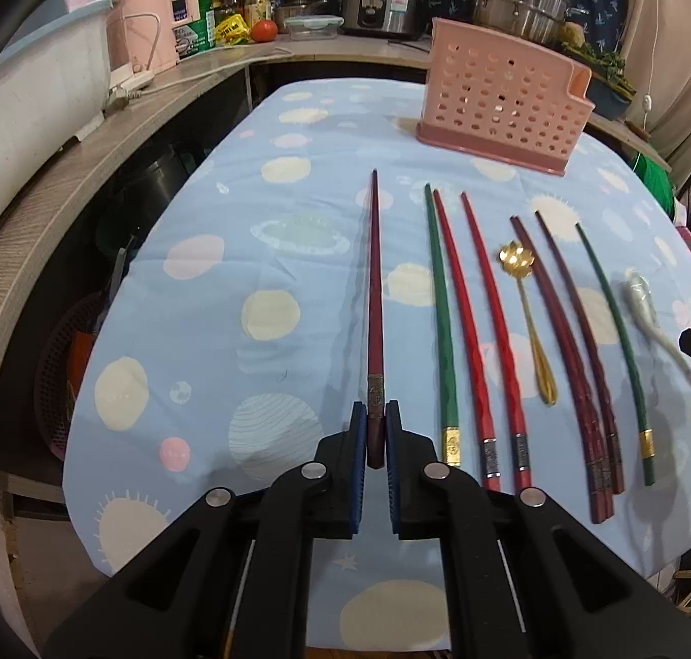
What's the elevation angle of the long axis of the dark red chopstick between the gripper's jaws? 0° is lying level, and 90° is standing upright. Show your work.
Ends: lower 376,468; upper 374,169
Axis, upper to lower (right, down, forward): (-0.05, 0.78, -0.62)
Up: (-0.01, -0.49, -0.87)
Result: 9°
